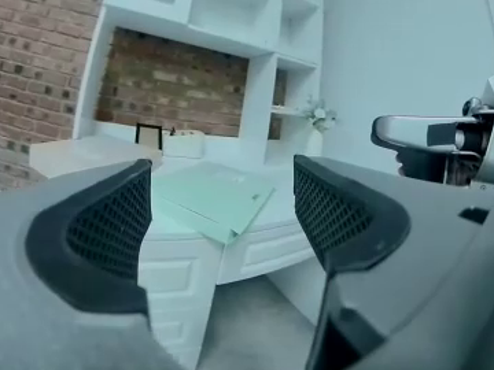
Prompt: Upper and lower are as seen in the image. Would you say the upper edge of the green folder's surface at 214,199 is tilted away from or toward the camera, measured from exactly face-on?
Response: Away

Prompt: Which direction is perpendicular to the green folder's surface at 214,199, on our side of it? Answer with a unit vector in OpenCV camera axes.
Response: x=0.18, y=-0.92, z=-0.36

